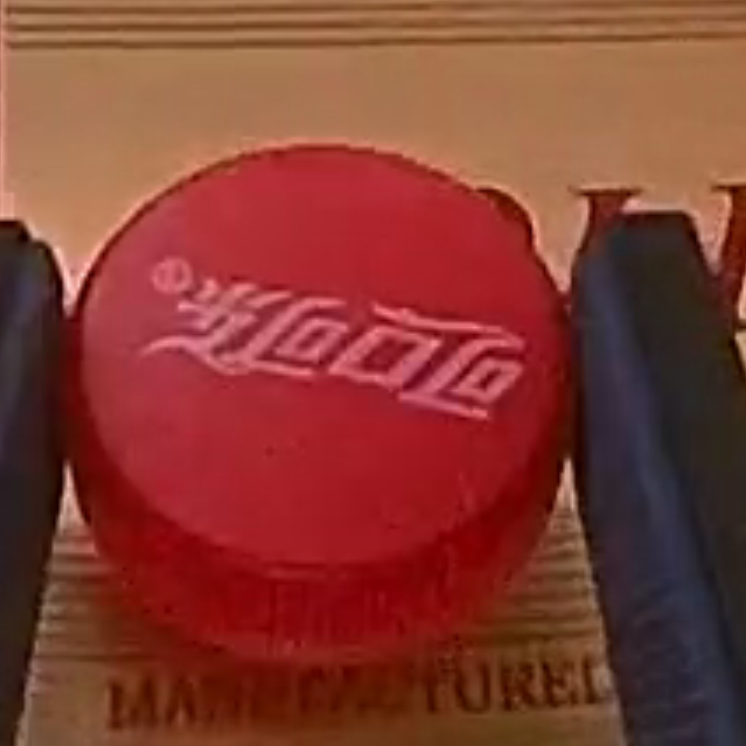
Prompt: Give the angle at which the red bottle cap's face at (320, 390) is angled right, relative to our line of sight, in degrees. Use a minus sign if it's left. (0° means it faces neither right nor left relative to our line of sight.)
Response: -2

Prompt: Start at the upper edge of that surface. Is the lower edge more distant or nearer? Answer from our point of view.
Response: nearer

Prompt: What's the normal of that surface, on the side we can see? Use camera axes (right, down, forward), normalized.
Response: x=-0.01, y=-0.44, z=-0.90

